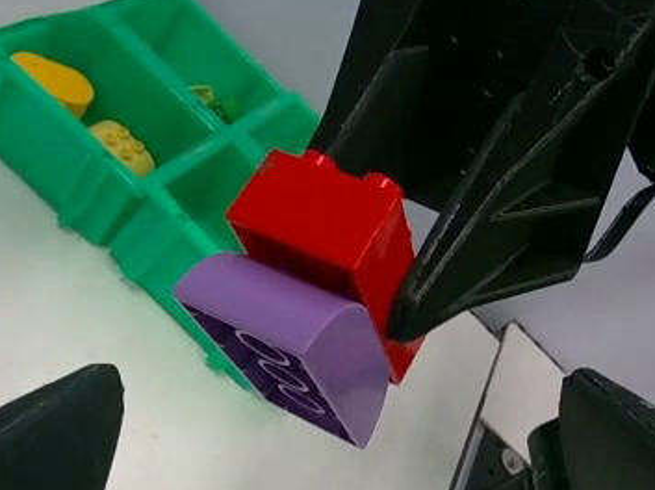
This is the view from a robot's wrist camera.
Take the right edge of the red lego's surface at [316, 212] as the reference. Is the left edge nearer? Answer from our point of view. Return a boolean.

False

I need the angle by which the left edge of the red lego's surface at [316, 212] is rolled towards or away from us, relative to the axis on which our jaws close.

9° away from us

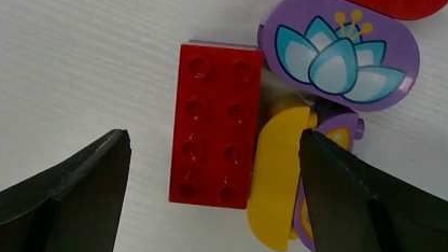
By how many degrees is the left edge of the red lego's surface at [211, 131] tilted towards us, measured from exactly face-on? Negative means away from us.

-4

